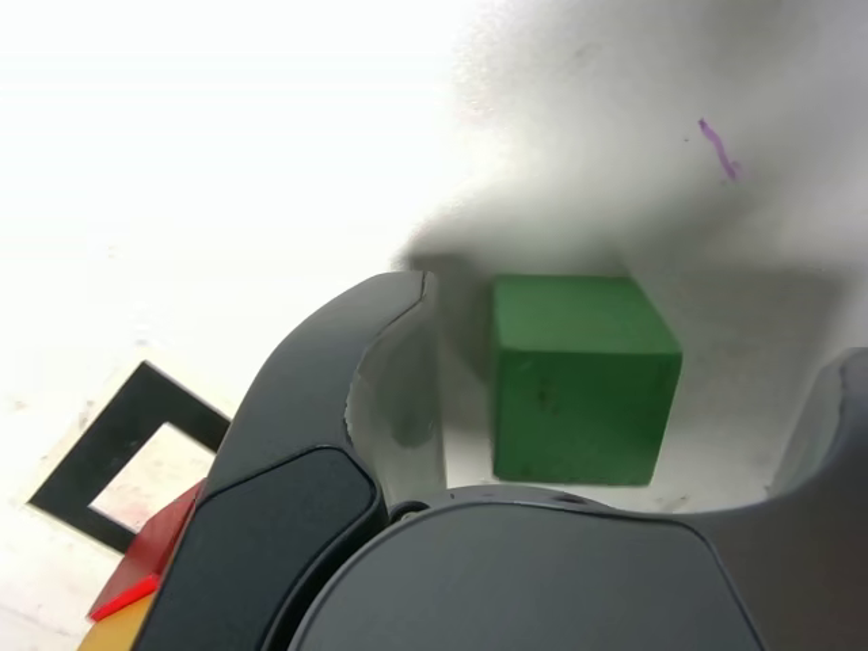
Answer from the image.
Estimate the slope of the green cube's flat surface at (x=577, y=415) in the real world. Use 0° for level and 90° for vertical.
2°
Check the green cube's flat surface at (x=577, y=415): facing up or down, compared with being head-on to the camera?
Down
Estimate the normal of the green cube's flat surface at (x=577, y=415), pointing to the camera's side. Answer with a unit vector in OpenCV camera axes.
x=-0.06, y=0.46, z=-0.89
